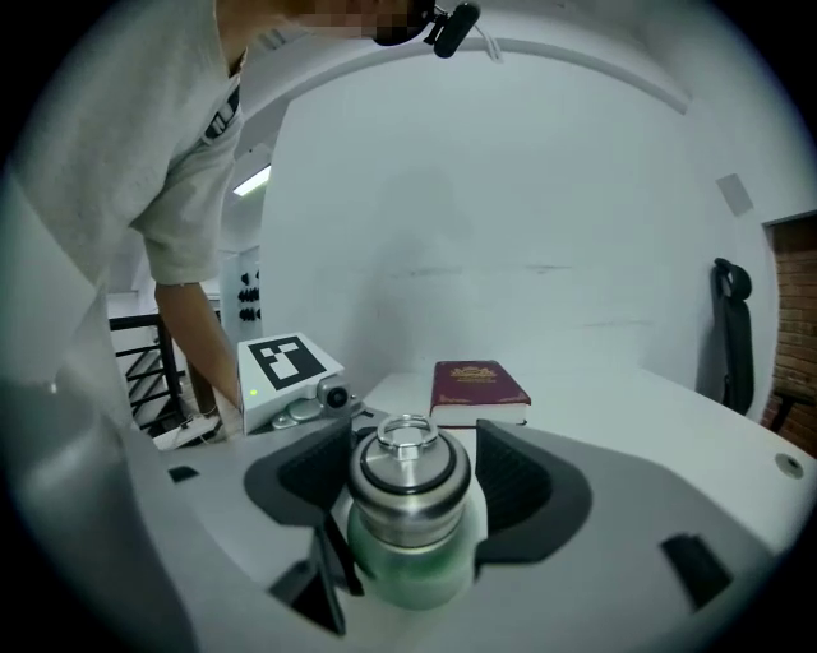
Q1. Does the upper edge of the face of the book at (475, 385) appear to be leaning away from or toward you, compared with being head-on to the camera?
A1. away from me

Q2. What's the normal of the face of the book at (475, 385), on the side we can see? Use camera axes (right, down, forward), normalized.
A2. x=-0.05, y=-0.99, z=-0.11

